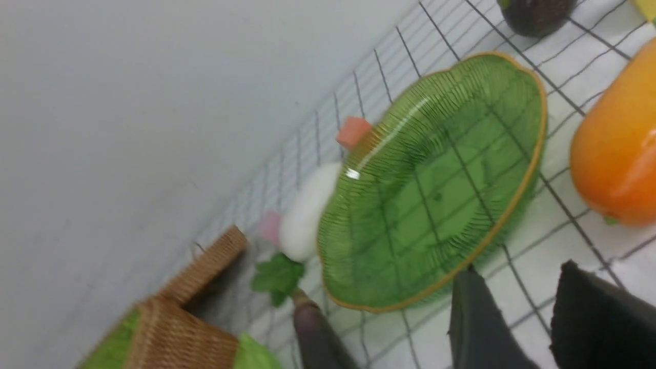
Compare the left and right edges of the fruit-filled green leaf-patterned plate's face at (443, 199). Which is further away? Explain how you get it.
Normal (right, down, forward): x=-0.76, y=-0.50, z=-0.42
Result: left
